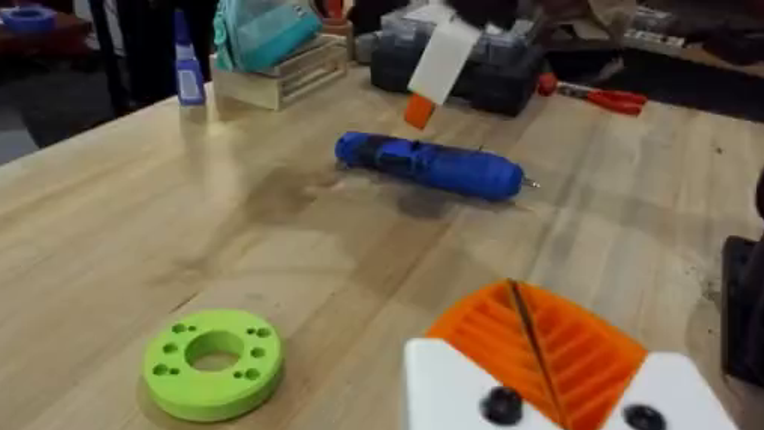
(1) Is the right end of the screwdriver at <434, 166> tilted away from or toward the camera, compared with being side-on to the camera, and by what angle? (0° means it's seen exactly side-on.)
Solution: 16° toward
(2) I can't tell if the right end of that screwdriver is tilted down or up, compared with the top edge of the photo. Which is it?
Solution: down
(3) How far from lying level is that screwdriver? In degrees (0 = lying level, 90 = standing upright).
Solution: 2°
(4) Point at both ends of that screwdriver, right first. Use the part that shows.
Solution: <535, 187> and <335, 145>
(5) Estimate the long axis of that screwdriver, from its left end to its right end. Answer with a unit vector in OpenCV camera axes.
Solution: x=0.92, y=0.23, z=-0.33
